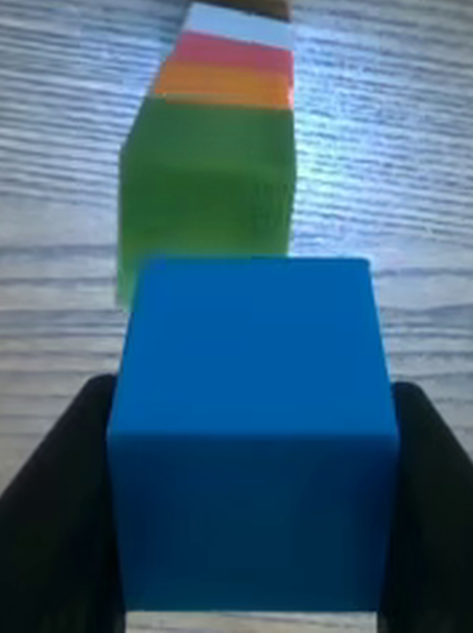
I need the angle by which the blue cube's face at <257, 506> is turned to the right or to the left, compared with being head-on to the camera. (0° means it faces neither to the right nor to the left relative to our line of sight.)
0°
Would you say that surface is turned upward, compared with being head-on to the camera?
no
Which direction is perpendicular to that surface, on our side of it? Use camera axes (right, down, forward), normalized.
(-0.02, 0.45, -0.89)
